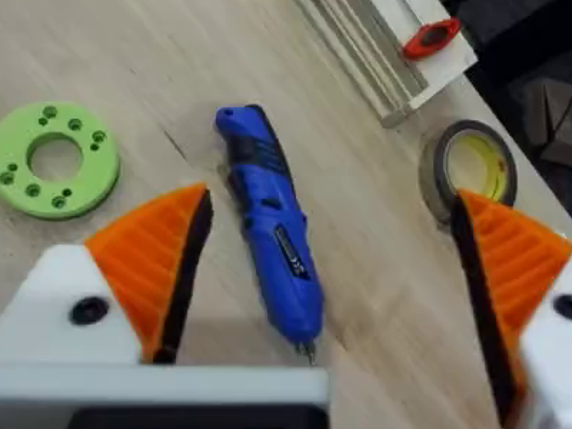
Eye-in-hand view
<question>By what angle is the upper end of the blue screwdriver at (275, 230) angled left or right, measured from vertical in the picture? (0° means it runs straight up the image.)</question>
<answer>14° left</answer>
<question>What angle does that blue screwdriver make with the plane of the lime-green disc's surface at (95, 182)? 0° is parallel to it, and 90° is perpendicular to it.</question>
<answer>2°</answer>
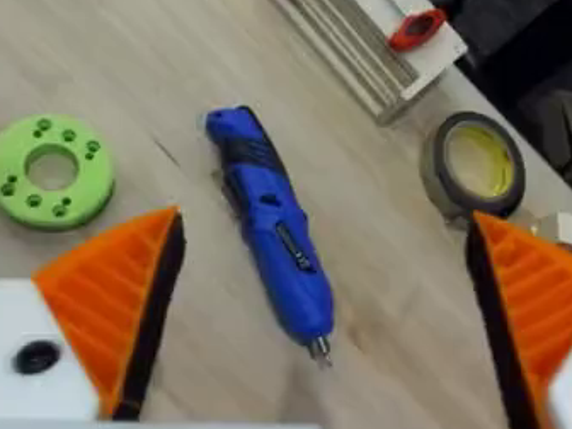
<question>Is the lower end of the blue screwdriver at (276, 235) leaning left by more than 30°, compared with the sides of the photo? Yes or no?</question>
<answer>no</answer>
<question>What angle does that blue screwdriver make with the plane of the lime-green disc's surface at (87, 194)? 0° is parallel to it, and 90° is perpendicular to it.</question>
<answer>1°</answer>
